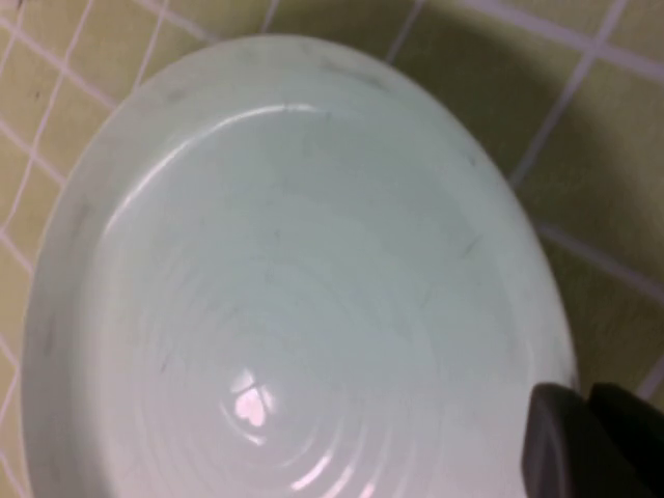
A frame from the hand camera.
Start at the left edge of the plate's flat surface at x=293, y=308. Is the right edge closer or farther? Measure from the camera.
closer

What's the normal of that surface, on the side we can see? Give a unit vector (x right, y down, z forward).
[-0.52, -0.02, -0.85]

